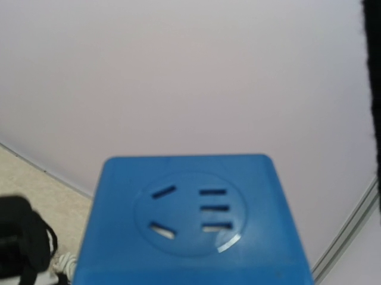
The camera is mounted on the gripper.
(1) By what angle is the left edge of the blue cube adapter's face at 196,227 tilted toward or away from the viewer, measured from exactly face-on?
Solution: Toward by 2°
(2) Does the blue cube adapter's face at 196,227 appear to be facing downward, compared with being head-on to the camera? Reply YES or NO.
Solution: NO
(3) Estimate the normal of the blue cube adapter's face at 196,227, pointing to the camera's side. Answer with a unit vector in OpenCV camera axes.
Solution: [0.01, -0.78, -0.62]
